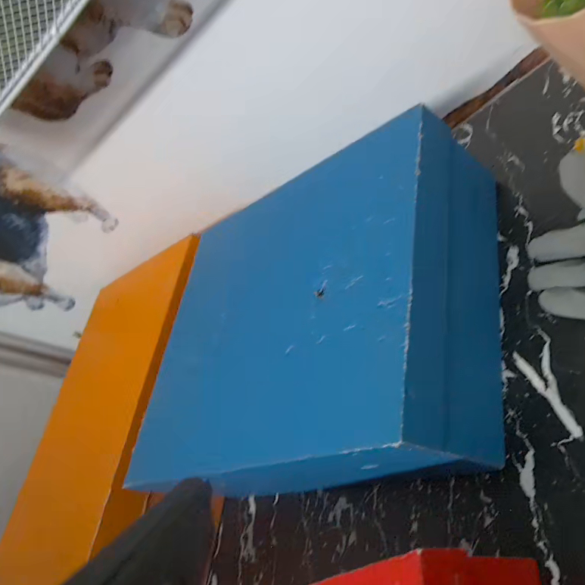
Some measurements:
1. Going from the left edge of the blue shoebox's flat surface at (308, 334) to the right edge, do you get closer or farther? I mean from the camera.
Closer.
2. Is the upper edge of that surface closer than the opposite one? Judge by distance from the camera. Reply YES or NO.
NO
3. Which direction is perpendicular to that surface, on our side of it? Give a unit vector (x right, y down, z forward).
x=-0.80, y=-0.34, z=-0.50
